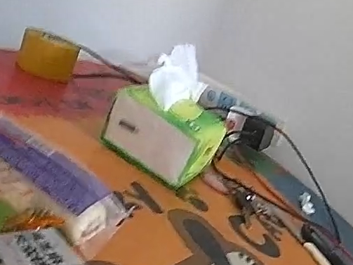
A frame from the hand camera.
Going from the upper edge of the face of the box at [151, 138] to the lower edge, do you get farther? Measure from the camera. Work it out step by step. Normal (right, down, forward): (-0.30, 0.12, -0.95)
Result: Yes
